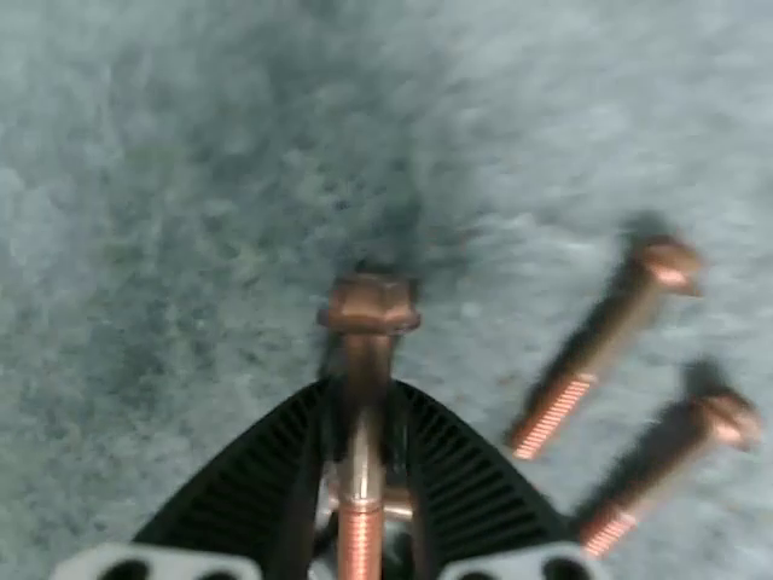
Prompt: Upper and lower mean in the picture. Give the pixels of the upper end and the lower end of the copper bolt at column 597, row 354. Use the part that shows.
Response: column 686, row 245 and column 514, row 455

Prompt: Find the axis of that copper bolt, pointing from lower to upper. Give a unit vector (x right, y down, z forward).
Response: [0.63, -0.77, -0.01]

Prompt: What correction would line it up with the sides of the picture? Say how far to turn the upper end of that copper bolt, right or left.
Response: turn it left by 39 deg

